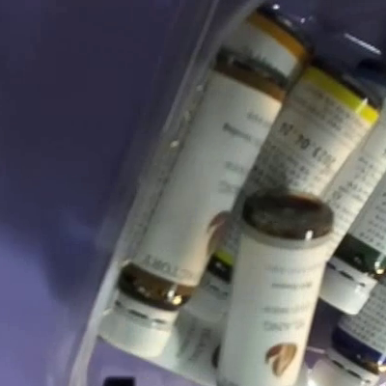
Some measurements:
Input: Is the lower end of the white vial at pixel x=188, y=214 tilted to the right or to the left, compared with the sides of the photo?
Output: To the left
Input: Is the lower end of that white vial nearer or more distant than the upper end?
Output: More distant
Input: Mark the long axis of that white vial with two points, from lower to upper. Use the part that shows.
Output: x=125, y=350 and x=257, y=65
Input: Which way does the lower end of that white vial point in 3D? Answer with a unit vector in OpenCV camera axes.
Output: [-0.41, 0.90, 0.14]
